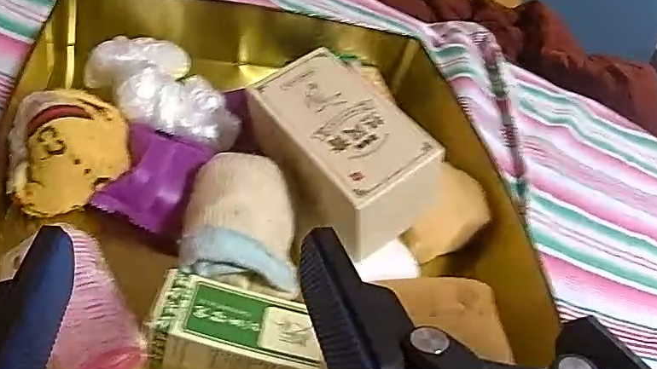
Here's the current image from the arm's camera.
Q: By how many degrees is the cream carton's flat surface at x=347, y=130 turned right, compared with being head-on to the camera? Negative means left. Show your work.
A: Normal (right, down, forward): (-0.03, -0.55, -0.83)
Result: -1
